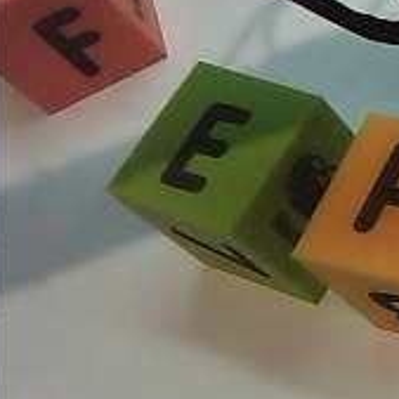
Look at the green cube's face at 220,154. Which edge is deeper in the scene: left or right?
Left.
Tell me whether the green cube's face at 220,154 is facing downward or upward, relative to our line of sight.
Up.
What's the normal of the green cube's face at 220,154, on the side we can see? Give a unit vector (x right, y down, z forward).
x=-0.54, y=-0.49, z=-0.68
